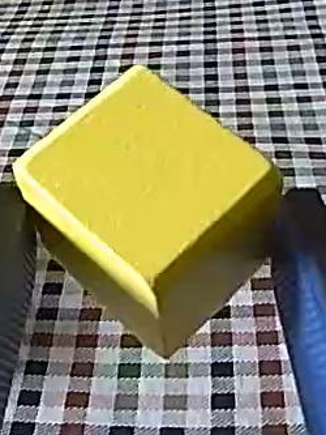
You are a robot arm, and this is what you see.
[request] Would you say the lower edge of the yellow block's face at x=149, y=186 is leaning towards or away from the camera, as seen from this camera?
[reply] towards
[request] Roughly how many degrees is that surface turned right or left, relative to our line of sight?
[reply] left by 3°
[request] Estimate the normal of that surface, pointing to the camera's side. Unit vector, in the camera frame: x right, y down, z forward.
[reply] [-0.03, -0.45, -0.89]
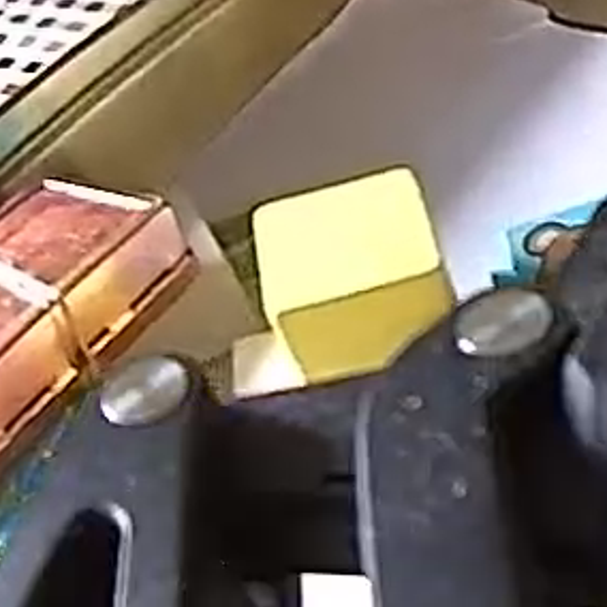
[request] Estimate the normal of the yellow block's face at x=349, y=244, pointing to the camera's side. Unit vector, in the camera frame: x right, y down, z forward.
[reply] [-0.31, -0.72, -0.63]
